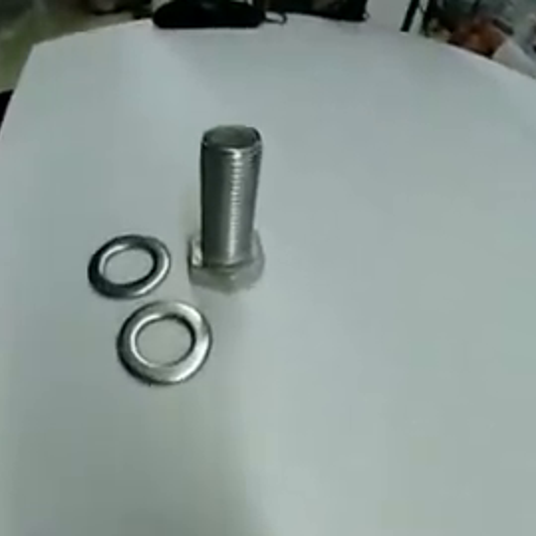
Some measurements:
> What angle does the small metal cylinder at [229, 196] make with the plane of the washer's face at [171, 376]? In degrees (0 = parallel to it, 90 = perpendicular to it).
88 degrees
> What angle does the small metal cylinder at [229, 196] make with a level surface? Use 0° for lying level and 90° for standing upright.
88 degrees
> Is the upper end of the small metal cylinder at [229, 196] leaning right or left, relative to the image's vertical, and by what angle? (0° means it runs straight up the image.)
Right by 2 degrees
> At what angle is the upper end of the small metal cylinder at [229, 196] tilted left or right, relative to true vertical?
Left by 1 degree
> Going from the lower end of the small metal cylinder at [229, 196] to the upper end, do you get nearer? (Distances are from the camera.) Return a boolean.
True
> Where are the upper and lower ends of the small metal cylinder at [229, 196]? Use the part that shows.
[232, 125] and [227, 268]
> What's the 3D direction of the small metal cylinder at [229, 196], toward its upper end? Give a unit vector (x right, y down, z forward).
[0.11, -0.66, -0.74]
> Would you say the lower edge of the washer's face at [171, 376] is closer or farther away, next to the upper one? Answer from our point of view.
Closer
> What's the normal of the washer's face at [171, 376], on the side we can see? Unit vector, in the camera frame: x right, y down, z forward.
[0.13, -0.63, -0.77]
